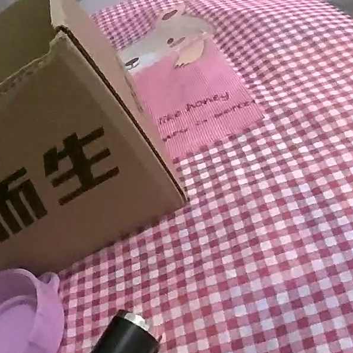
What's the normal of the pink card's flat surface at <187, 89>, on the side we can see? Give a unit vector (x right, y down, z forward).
(-0.43, -0.69, -0.58)

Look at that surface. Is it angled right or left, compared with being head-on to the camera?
left

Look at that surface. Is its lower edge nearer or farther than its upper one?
nearer

